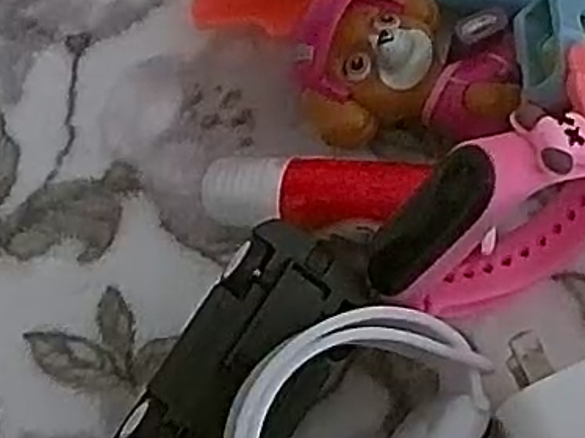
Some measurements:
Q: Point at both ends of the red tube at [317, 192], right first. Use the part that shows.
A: [432, 189] and [202, 196]
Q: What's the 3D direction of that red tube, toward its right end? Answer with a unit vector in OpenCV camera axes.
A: (0.91, -0.01, -0.41)
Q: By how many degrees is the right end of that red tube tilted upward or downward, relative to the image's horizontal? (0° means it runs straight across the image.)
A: 2 deg up
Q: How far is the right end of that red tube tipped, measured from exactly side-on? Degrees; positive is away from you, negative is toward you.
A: -23
